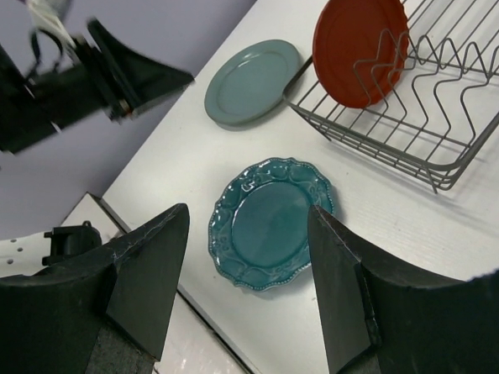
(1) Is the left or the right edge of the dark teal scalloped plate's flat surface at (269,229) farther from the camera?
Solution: left
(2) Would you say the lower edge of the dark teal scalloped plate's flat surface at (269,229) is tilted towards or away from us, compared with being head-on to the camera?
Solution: towards
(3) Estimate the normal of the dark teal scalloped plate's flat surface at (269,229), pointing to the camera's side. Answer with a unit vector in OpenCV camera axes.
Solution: (-0.50, -0.42, -0.76)
